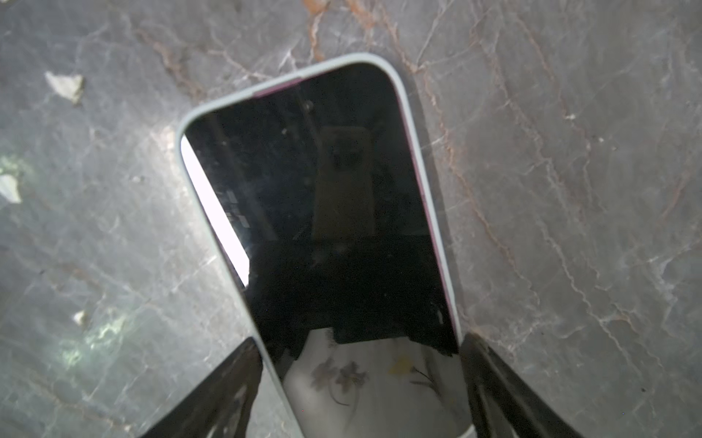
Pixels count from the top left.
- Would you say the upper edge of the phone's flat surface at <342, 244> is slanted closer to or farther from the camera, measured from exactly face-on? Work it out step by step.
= Normal (right, down, forward): [0.03, 0.22, -0.98]
Result: closer to the camera
